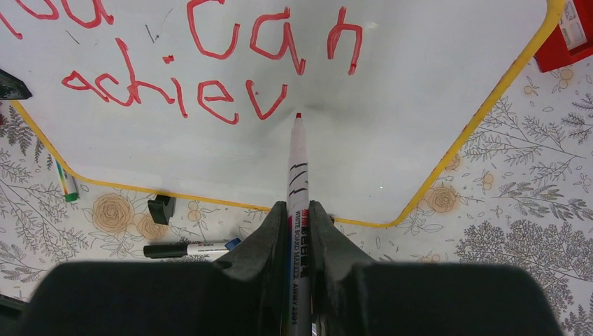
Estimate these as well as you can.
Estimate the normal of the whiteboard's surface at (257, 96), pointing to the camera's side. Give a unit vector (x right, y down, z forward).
x=-0.09, y=0.77, z=-0.63
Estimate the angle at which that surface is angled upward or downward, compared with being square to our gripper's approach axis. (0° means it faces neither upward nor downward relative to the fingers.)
1 degree down.
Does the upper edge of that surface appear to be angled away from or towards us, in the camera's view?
Towards.
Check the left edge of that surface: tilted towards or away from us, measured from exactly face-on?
Away.
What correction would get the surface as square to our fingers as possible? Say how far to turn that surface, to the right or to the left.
Turn it 5 degrees right.
